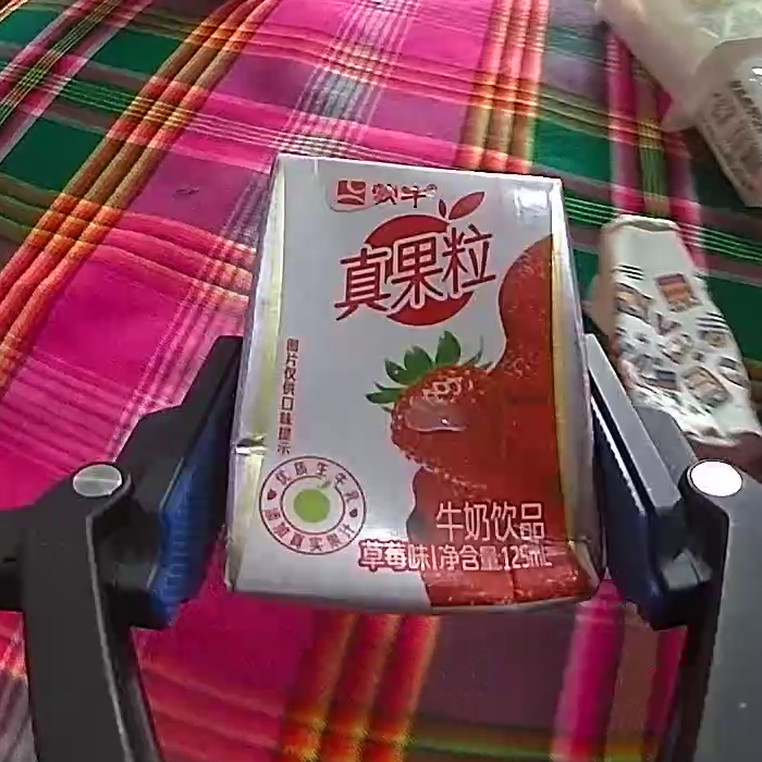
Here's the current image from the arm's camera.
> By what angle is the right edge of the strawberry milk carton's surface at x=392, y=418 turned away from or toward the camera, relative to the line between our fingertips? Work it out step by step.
Normal (right, down, forward): [0.04, -0.27, -0.96]
Line between the fingertips: [1.00, 0.01, -0.03]
Result: 3° away from the camera
